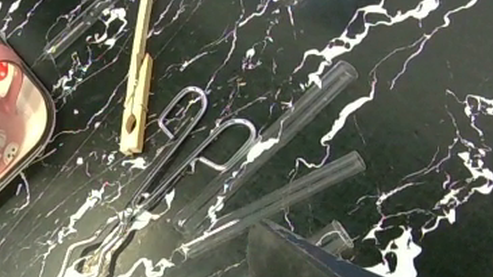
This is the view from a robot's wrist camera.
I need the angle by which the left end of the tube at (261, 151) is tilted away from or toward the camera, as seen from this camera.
9° toward
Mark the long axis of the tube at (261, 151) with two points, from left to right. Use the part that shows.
(178, 228) and (352, 67)
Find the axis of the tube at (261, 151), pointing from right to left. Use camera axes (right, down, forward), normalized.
(-0.71, 0.69, -0.14)
